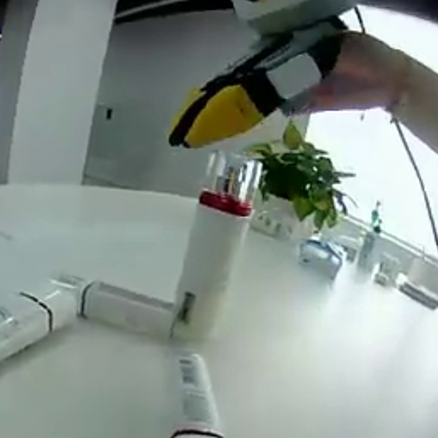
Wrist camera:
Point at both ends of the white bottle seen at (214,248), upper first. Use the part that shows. (239,156) and (184,339)
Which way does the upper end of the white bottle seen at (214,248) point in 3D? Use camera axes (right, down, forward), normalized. (0.29, -0.96, -0.06)
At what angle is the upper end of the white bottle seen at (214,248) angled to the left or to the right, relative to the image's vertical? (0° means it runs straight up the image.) right by 17°
